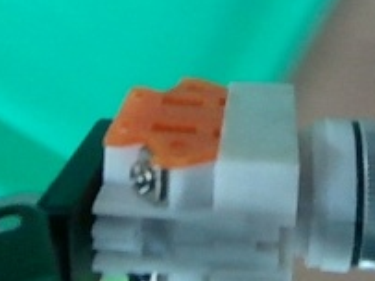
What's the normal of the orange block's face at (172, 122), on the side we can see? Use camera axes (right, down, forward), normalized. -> x=-0.02, y=-0.88, z=-0.47
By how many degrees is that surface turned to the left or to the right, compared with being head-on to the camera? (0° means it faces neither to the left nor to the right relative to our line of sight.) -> 3 degrees to the left.
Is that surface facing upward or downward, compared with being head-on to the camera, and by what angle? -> 64 degrees upward.
